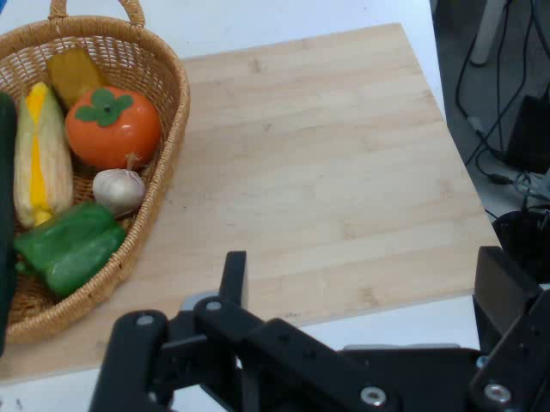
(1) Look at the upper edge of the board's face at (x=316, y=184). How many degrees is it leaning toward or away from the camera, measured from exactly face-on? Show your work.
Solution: Normal (right, down, forward): (-0.04, -0.55, -0.83)
Result: away from the camera by 36 degrees
